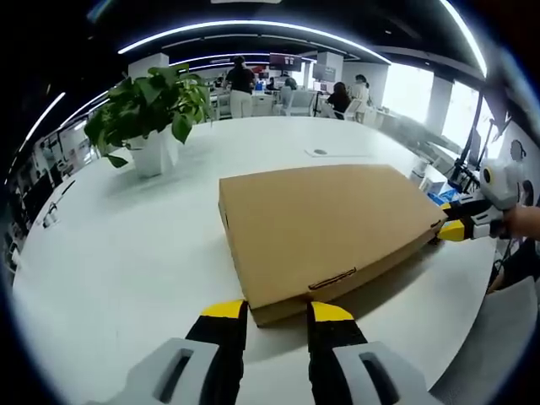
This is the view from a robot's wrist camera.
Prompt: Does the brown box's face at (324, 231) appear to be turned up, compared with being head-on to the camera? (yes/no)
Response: yes

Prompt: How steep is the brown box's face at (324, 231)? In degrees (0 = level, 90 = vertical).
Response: 2 degrees

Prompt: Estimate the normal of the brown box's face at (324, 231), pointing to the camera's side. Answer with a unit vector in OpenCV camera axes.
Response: [0.02, -0.77, -0.64]

